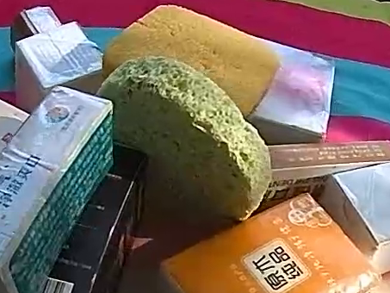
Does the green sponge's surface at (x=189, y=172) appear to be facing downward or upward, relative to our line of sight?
down
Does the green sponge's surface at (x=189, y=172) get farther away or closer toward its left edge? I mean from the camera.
farther away
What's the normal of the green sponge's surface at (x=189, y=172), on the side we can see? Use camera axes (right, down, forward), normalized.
(-0.52, 0.62, -0.59)
